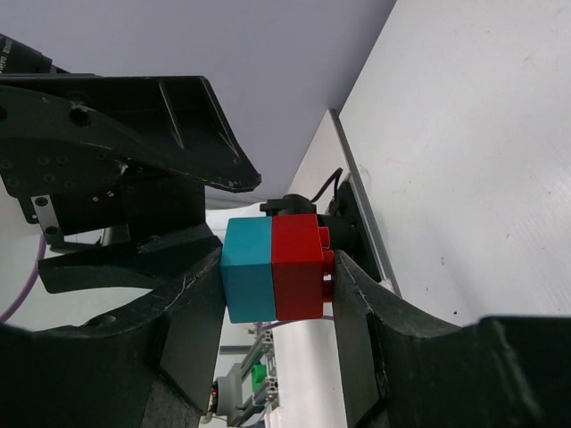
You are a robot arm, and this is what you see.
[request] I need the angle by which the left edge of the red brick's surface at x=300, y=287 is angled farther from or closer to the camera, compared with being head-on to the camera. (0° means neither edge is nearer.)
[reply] 2 degrees closer
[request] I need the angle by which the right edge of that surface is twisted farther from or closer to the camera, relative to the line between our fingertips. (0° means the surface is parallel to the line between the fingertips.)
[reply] 1 degree farther
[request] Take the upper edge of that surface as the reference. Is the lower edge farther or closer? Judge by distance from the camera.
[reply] Farther
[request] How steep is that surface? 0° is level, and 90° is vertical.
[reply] 78 degrees
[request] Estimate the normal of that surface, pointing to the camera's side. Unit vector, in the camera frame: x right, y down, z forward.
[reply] x=0.00, y=0.51, z=-0.86
